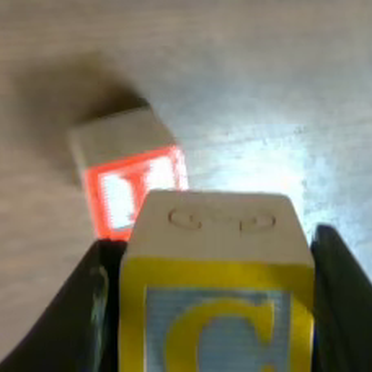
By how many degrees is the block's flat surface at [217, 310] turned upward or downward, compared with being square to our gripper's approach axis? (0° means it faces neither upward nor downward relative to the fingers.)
Upward by 16 degrees.
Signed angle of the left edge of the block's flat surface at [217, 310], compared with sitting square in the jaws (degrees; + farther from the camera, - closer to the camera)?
0
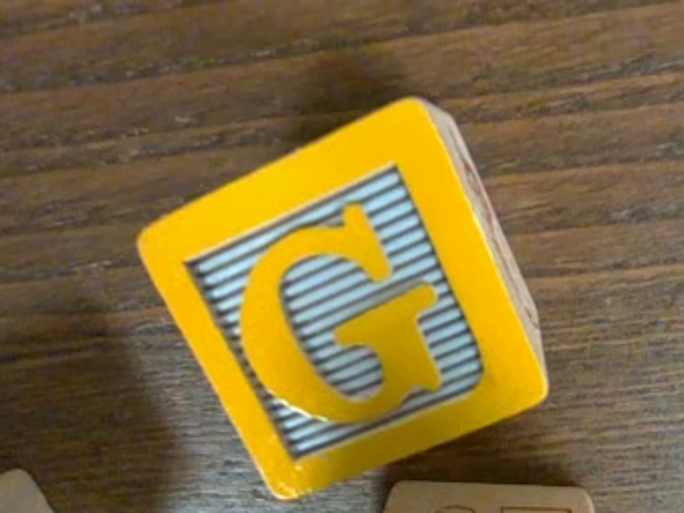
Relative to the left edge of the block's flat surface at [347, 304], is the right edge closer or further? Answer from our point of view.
Closer.
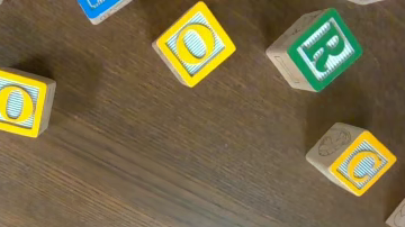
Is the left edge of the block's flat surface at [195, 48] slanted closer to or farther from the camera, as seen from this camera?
Closer to the camera.
